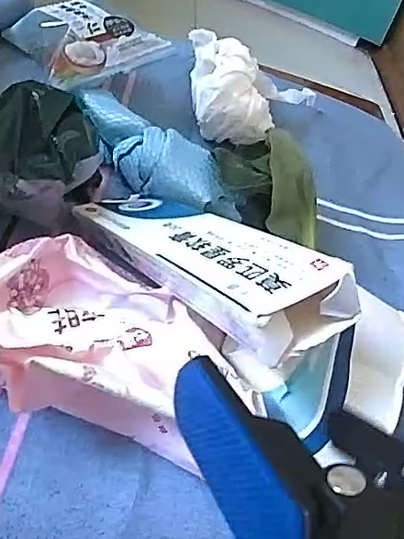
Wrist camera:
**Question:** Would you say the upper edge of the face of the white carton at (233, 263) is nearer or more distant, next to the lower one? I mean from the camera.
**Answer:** more distant

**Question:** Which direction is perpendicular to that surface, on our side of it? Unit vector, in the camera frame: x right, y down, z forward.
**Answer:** x=-0.01, y=-0.86, z=-0.50

